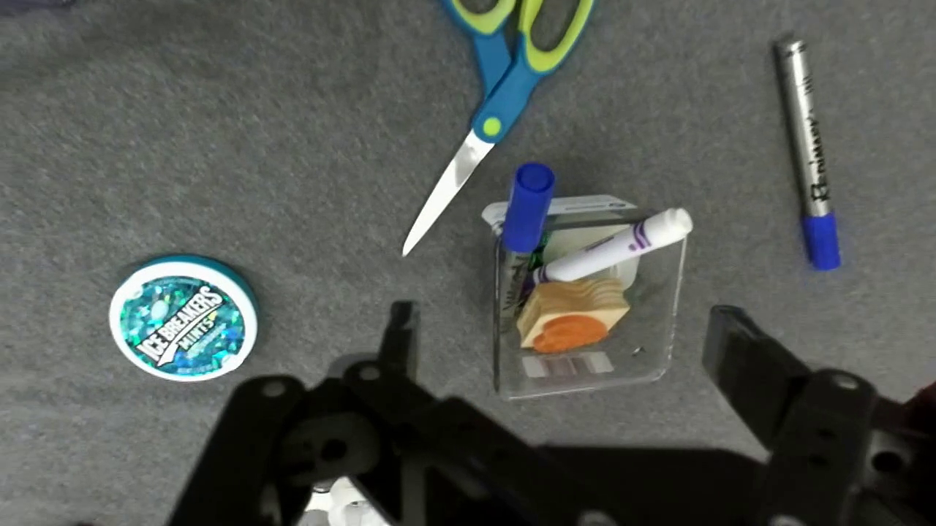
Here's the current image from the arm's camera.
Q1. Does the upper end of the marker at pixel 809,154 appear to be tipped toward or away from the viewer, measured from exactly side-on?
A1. toward

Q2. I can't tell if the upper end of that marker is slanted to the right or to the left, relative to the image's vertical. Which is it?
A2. left

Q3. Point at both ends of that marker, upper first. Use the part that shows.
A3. 790,34 and 827,270

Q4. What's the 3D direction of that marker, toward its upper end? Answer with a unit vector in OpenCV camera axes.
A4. x=-0.40, y=-0.83, z=-0.40

